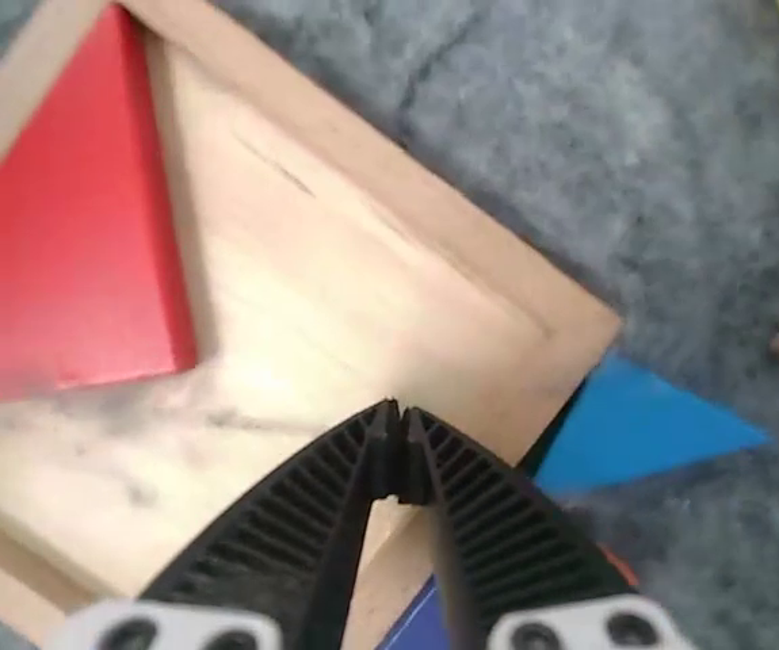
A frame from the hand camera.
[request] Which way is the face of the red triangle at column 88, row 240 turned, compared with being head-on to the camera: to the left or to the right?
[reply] Left.
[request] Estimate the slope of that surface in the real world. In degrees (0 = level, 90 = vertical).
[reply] 5 degrees.
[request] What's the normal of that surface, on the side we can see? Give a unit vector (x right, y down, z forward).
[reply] [-0.20, 0.07, -0.98]
